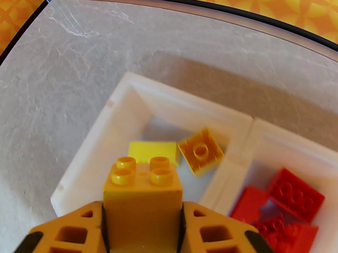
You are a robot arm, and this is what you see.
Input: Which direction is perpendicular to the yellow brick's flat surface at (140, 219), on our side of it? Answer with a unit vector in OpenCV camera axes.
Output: [0.14, 0.13, -0.98]
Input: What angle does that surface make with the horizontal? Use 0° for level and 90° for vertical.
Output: 33 deg
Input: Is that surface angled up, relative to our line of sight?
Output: no
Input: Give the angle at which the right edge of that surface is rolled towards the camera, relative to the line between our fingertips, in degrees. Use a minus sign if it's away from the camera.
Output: 0
